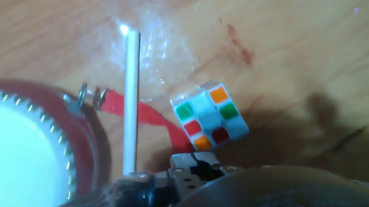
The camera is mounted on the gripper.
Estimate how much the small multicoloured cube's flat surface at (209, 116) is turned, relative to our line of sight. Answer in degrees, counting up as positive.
-8

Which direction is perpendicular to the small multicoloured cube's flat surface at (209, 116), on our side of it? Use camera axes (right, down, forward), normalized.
[0.04, 0.10, -0.99]

